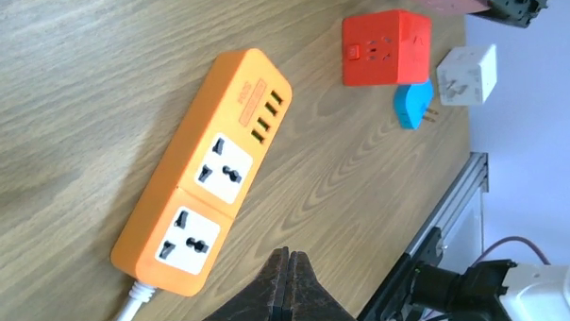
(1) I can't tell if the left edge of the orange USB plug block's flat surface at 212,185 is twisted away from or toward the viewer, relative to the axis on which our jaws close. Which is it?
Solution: Toward.
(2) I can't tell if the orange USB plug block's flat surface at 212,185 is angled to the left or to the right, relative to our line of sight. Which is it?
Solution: Right.
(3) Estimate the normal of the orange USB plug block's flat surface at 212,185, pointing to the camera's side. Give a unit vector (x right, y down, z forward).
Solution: (0.71, 0.09, -0.70)
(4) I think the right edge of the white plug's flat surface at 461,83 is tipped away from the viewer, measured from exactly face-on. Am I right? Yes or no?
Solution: No.
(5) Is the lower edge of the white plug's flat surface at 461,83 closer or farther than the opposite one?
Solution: Farther.
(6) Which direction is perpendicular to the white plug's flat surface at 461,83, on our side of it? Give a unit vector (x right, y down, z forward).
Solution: (-0.62, 0.56, -0.56)
